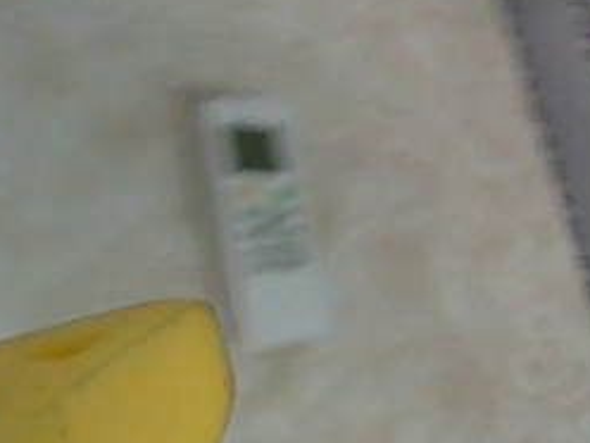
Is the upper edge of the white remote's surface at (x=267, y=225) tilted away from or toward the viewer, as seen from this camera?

Away from the viewer

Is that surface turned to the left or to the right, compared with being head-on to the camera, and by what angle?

To the right by 45 deg

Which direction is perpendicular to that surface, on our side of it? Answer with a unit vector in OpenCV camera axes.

[0.68, -0.30, -0.66]

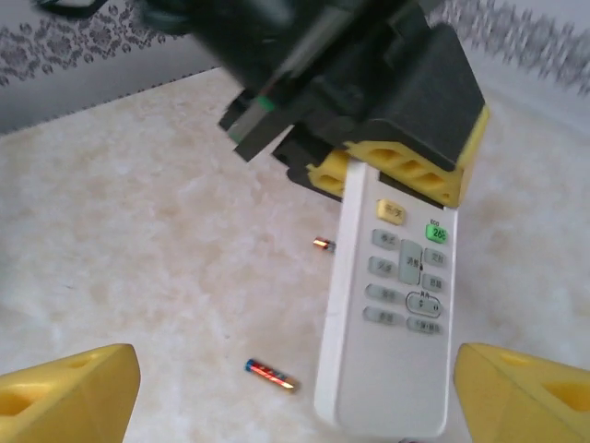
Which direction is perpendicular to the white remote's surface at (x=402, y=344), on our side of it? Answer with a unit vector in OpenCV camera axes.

[0.46, -0.16, -0.87]

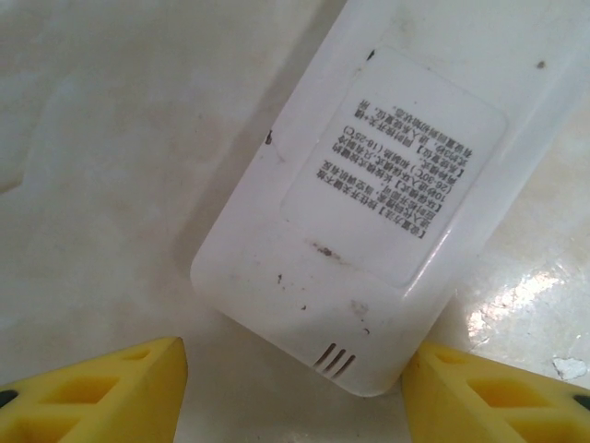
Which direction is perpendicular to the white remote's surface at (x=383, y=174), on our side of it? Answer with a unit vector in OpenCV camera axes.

[-0.07, 0.04, -1.00]

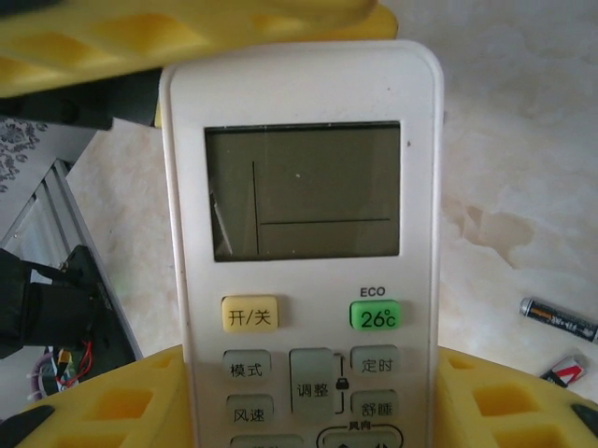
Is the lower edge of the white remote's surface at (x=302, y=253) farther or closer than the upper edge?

Farther

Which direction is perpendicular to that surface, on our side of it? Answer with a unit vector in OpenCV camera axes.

[-0.02, 0.13, -0.99]

